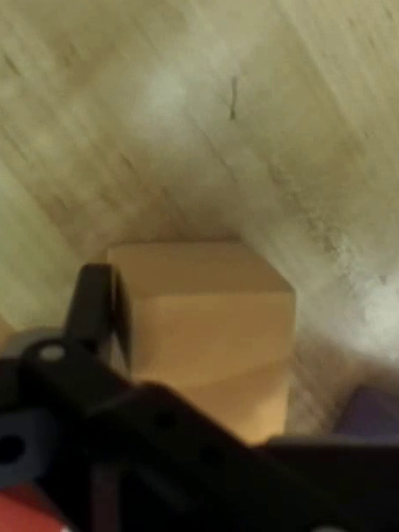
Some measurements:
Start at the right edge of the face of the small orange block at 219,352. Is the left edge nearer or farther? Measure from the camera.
Nearer.
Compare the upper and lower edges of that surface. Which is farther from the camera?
Lower.
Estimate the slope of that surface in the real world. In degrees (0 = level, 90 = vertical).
3 deg.
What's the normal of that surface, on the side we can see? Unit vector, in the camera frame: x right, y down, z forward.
x=0.27, y=0.28, z=-0.92
